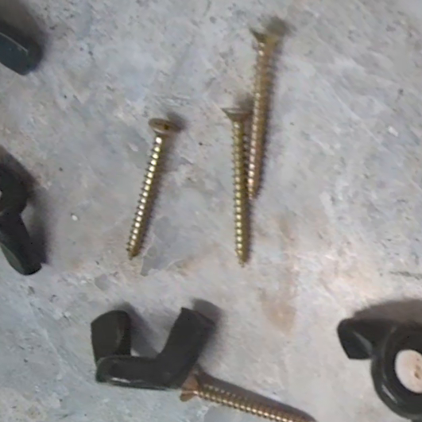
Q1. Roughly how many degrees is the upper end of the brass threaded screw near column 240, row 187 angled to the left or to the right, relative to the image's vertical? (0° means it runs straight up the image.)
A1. 1° left.

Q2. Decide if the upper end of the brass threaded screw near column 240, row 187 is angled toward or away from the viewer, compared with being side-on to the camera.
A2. Toward.

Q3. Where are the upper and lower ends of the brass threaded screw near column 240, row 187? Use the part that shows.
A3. column 239, row 108 and column 241, row 264

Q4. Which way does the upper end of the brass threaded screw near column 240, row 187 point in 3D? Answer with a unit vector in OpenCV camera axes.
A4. (-0.01, -0.97, -0.25)

